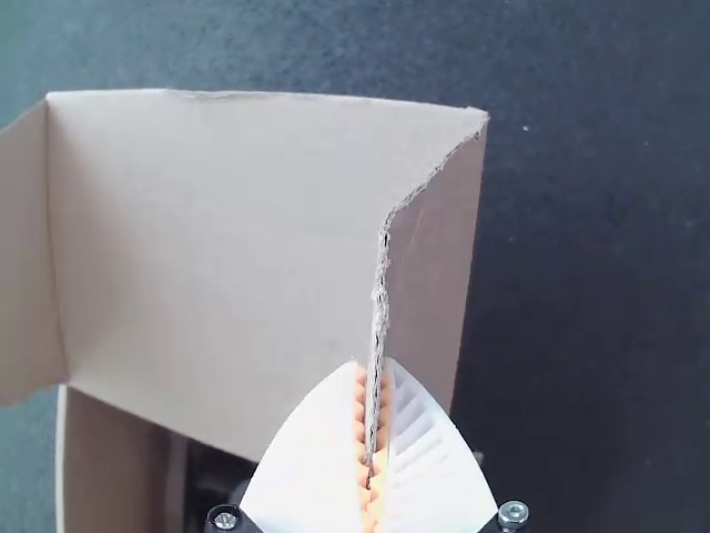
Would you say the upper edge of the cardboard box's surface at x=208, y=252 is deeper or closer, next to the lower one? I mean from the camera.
closer
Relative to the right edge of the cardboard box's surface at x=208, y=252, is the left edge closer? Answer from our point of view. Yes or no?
no
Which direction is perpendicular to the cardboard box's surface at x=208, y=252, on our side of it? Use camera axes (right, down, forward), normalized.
[-0.36, 0.18, -0.92]
